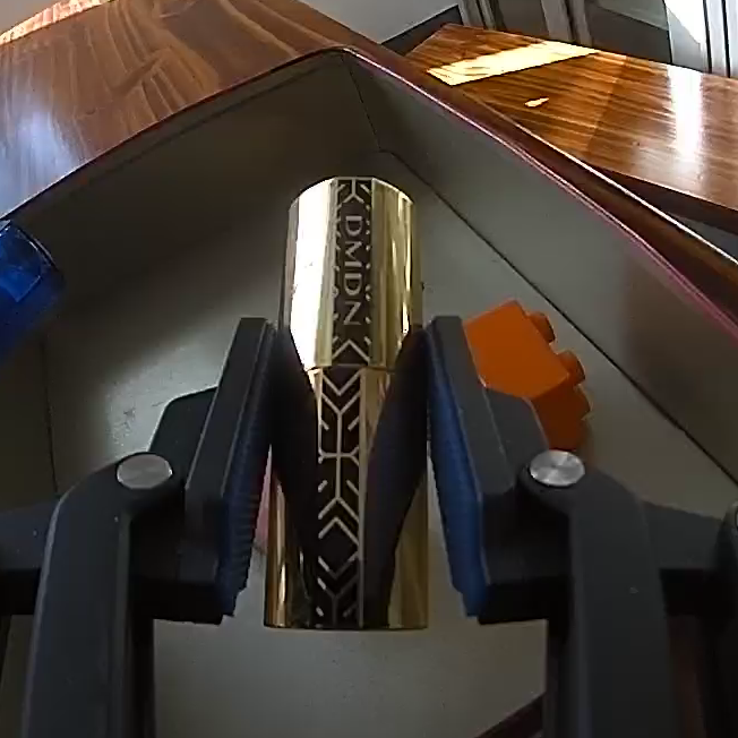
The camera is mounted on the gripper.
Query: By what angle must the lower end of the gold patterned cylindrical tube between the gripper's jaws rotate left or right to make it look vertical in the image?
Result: Turn it 3 degrees right.
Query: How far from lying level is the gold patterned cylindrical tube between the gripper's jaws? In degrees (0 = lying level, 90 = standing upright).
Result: 17 degrees.
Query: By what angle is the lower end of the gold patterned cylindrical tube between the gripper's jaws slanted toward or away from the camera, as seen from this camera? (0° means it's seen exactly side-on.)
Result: 20 degrees toward.
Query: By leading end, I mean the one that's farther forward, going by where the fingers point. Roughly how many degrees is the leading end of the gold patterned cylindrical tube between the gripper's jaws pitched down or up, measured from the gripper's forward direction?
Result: 37 degrees up.
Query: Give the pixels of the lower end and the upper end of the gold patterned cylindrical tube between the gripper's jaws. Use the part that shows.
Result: (337, 630) and (359, 177)
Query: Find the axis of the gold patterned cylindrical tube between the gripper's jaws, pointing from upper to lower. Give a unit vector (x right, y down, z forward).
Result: x=-0.03, y=0.93, z=-0.36
